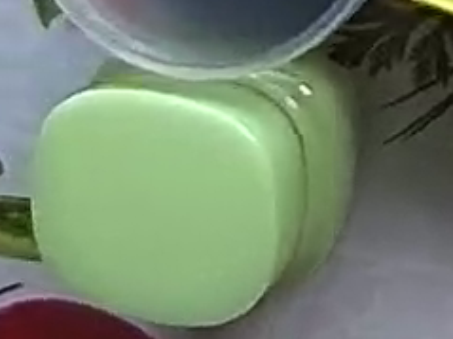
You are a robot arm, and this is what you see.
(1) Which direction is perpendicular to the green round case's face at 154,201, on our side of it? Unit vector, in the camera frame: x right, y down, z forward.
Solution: [-0.32, 0.27, -0.91]
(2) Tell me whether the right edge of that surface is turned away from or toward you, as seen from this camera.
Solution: Toward.
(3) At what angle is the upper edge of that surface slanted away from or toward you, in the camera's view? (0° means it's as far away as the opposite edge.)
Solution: 18 degrees toward.
